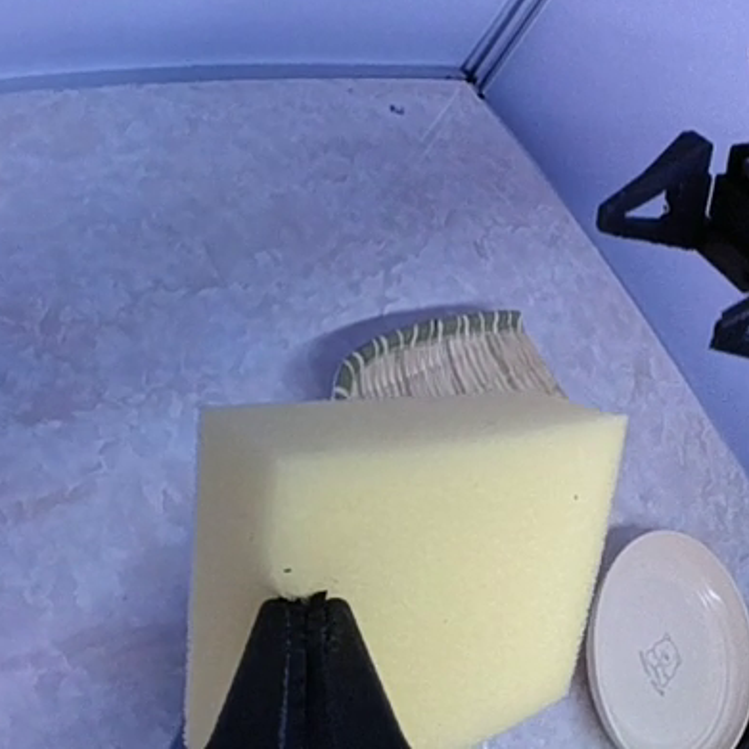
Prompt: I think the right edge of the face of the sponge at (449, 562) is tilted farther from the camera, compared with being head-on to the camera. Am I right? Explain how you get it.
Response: Normal (right, down, forward): [0.59, 0.16, -0.79]
Result: yes

